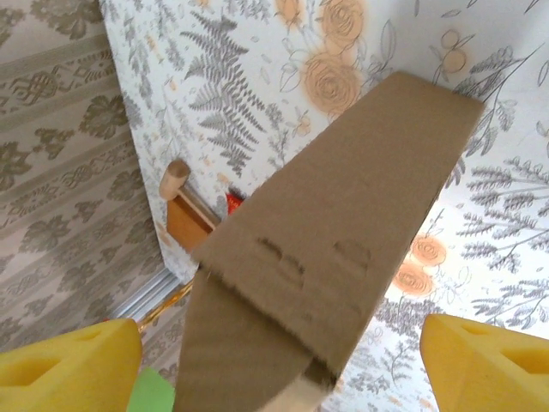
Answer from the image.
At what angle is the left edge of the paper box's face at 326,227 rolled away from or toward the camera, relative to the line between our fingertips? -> Toward by 6°
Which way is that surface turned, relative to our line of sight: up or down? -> Up
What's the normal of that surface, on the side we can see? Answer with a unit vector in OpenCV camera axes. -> [0.09, -0.62, -0.78]
